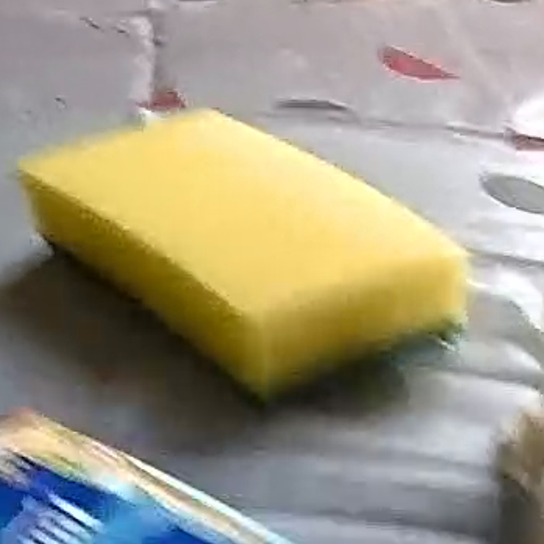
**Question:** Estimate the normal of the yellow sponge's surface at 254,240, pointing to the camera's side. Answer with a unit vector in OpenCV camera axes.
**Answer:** (-0.01, -0.83, -0.55)

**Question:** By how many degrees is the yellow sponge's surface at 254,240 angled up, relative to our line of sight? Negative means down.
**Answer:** 58

